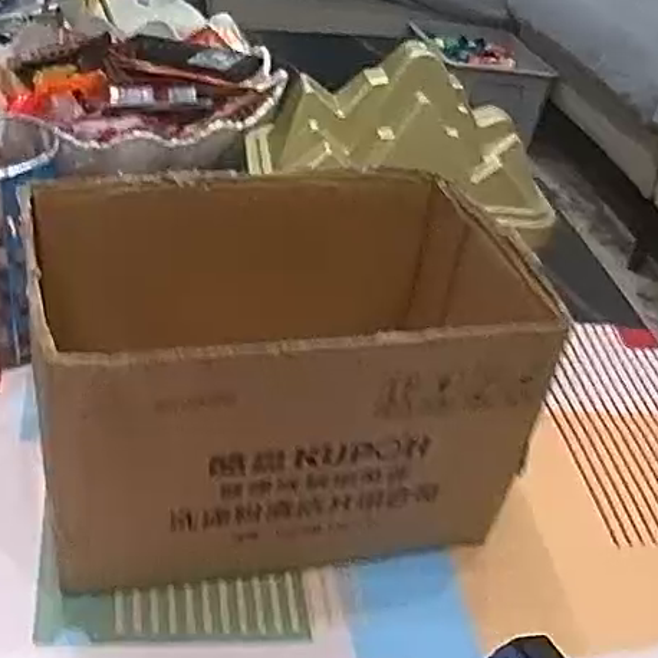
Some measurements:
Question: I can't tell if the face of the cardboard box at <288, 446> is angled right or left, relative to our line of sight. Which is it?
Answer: Right.

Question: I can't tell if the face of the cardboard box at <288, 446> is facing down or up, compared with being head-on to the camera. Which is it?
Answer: Down.

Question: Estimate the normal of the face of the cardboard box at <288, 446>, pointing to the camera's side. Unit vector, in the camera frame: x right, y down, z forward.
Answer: x=0.30, y=0.61, z=-0.74

